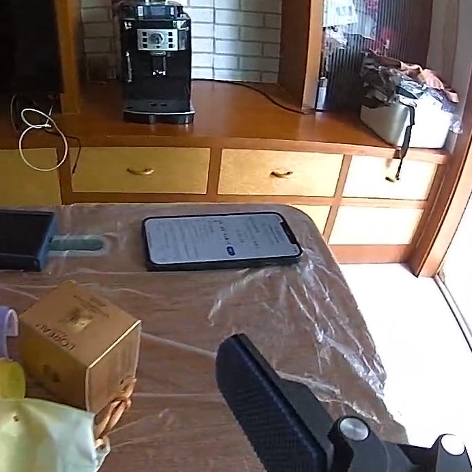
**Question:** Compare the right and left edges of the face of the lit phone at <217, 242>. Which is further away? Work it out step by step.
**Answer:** Normal (right, down, forward): (0.16, -0.78, -0.60)
Result: Right

